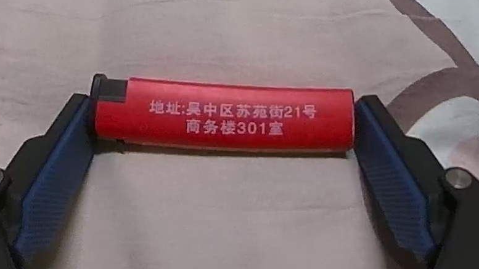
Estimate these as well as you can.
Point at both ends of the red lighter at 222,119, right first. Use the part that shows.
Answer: 355,124 and 89,104
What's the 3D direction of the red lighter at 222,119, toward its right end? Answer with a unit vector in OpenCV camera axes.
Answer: x=1.00, y=0.07, z=0.06
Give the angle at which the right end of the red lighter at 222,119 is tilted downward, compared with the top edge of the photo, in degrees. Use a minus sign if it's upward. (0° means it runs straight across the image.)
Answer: 4
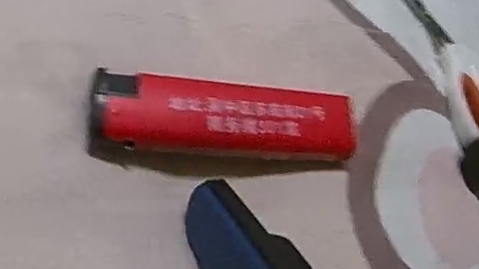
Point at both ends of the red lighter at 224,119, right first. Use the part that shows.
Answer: 357,130 and 89,104
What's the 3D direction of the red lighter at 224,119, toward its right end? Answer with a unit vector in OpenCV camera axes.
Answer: x=0.91, y=0.09, z=0.41
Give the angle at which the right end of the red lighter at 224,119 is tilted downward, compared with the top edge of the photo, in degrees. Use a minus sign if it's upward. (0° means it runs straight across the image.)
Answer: 6
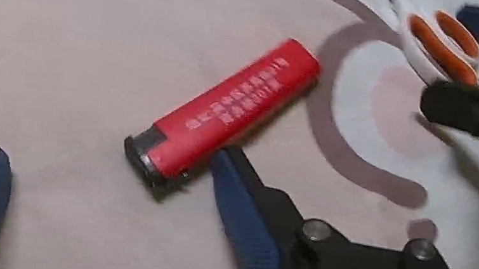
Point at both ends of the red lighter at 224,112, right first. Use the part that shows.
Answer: 310,50 and 134,169
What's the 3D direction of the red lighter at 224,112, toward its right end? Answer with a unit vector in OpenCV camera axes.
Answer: x=0.72, y=-0.51, z=0.47
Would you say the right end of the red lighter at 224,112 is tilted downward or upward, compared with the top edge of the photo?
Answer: upward
